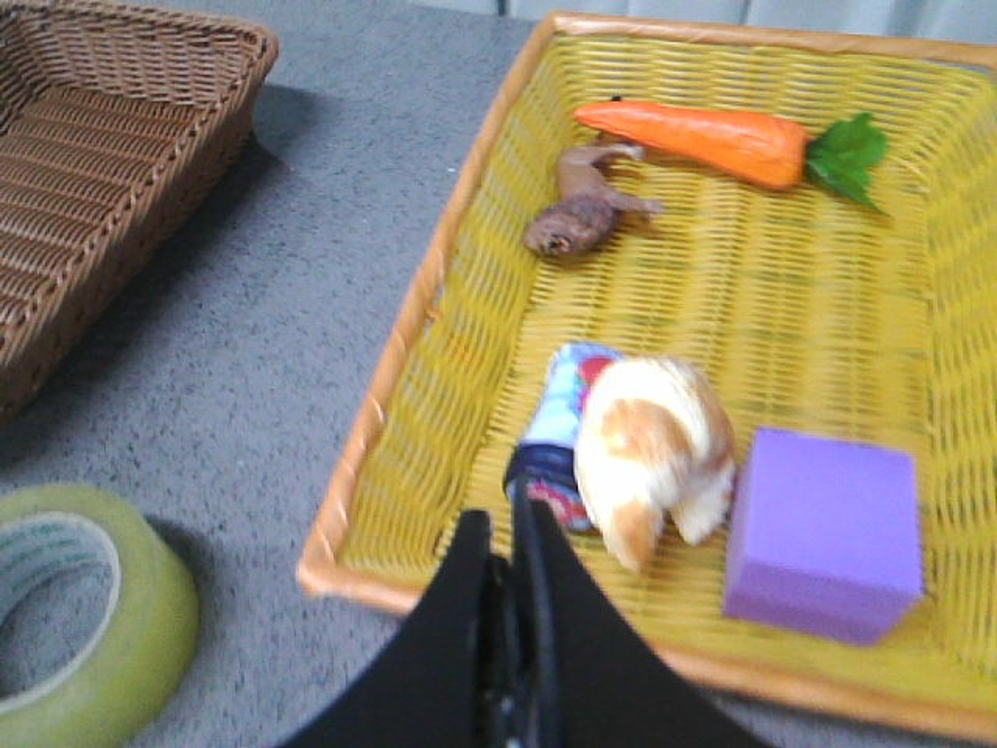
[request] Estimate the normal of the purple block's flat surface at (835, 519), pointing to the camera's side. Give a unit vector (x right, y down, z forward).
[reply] (-0.05, -0.60, -0.80)
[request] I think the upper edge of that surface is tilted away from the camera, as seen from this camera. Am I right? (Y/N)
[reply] Y
